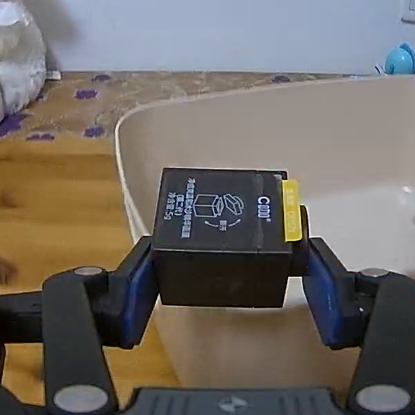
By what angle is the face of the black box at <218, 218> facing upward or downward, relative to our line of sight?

39 degrees up

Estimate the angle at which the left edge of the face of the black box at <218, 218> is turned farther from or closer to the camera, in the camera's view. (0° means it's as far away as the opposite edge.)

1 degree farther

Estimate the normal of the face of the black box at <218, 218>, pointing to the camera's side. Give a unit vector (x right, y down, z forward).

(-0.03, -0.65, -0.76)

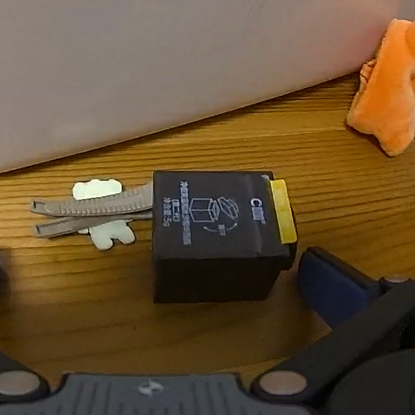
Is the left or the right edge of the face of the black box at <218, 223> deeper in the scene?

right

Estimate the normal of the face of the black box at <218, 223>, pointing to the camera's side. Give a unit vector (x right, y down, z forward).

(0.10, -0.55, -0.83)

